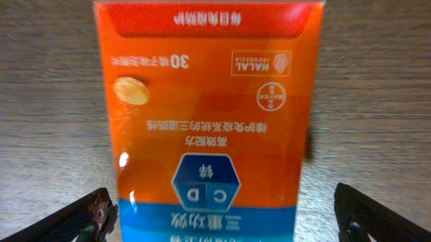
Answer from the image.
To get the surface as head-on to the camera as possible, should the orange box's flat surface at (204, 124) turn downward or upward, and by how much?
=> turn it 14° up
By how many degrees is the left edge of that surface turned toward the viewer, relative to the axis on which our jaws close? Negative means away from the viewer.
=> -3
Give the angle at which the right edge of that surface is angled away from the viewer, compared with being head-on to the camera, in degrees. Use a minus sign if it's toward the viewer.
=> -5
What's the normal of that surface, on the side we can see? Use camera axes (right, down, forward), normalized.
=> x=-0.04, y=0.22, z=-0.97
